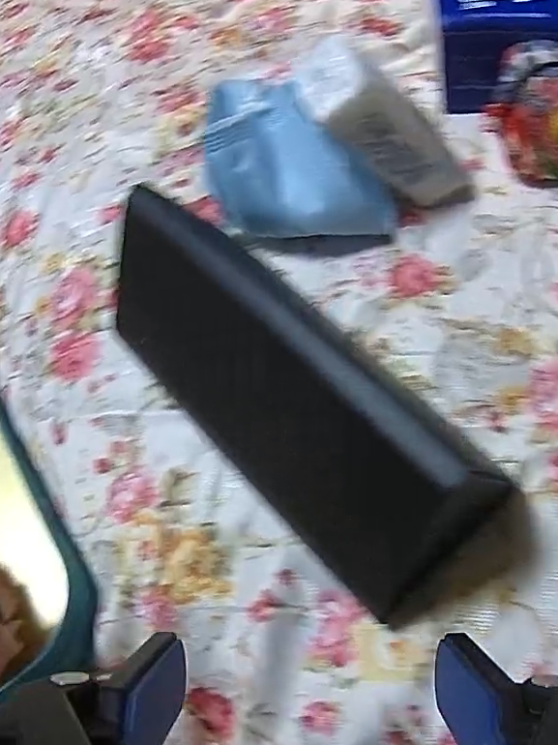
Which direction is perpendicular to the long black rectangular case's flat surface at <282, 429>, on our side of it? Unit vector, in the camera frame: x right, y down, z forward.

x=-0.76, y=0.30, z=-0.58

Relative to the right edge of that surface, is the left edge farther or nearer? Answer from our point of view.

farther

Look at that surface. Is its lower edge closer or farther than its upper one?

farther

